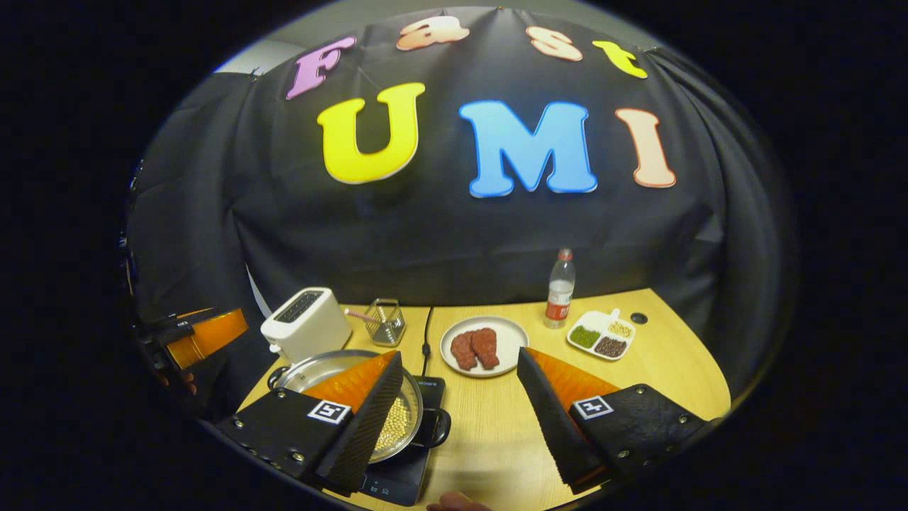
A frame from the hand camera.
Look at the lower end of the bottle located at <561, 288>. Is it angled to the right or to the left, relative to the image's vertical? to the left
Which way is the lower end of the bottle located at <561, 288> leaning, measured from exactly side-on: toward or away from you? away from me
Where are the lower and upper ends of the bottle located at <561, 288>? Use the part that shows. <552, 328> and <566, 248>
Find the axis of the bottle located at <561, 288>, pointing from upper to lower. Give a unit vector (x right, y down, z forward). (0.00, 0.98, 0.20)
